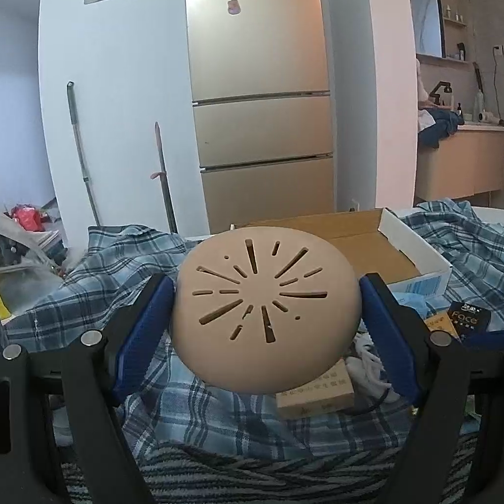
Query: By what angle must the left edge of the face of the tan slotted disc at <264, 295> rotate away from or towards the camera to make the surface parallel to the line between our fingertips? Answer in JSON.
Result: {"turn": "towards", "degrees": 7}
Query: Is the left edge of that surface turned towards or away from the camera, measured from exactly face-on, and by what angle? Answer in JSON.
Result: {"direction": "away", "degrees": 8}
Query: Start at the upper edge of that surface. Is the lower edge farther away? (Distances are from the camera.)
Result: no
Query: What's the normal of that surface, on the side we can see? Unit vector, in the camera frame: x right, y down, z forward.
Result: x=-0.14, y=-0.67, z=-0.73
